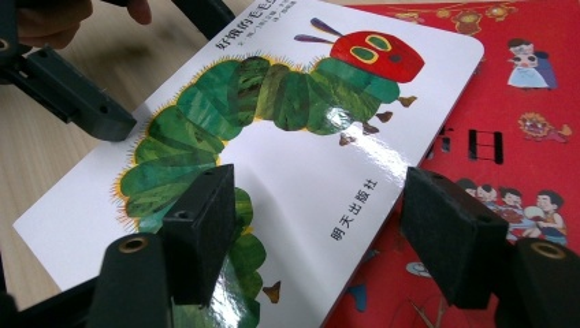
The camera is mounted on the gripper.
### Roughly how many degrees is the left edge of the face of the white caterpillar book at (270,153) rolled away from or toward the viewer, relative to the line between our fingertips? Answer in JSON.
{"direction": "away", "degrees": 10}

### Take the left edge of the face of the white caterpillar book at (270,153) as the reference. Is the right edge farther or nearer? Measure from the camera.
nearer

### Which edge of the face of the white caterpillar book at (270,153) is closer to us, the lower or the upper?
the lower edge

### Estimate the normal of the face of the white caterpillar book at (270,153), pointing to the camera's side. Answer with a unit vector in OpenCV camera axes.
x=-0.17, y=-0.46, z=-0.87

